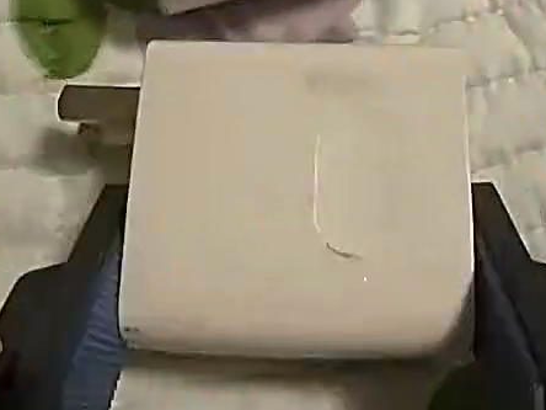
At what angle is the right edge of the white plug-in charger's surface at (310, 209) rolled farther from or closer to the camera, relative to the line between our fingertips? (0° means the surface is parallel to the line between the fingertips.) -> 0 degrees
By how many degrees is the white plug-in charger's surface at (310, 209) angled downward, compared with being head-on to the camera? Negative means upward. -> -16
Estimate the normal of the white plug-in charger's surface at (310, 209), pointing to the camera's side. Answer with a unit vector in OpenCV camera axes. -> (-0.02, -0.28, -0.96)
